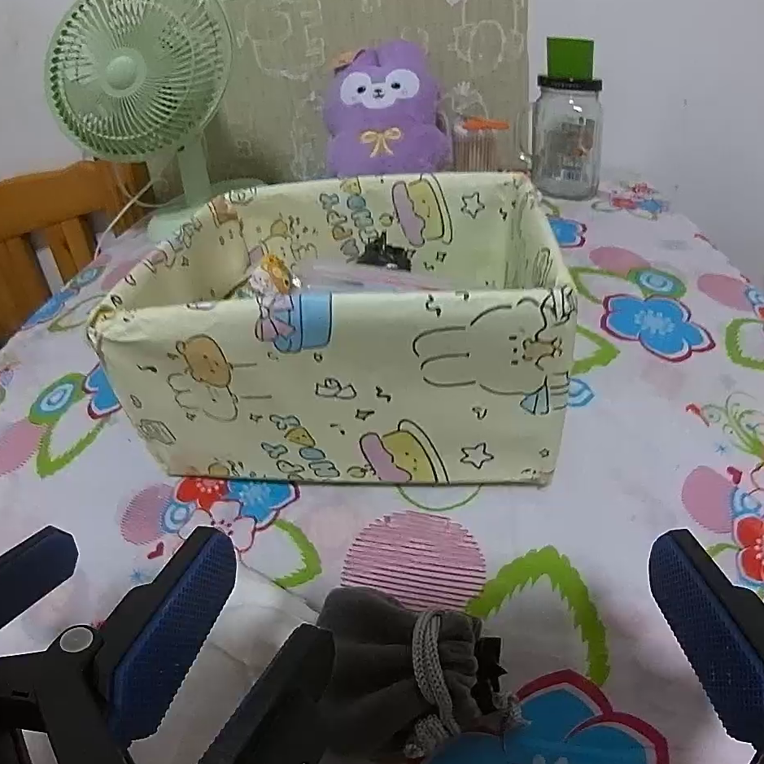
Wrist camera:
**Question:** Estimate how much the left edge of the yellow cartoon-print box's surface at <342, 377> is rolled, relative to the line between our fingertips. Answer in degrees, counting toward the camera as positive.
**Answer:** 0

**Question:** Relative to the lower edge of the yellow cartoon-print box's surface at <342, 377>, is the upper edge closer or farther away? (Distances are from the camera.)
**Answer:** Closer

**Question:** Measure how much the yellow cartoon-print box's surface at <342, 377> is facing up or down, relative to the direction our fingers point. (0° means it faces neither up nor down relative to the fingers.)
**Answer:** Down by 26°

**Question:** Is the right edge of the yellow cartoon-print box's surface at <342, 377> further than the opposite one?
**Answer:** No

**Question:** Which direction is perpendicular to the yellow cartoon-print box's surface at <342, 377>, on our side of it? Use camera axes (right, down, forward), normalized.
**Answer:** x=-0.10, y=0.64, z=-0.76

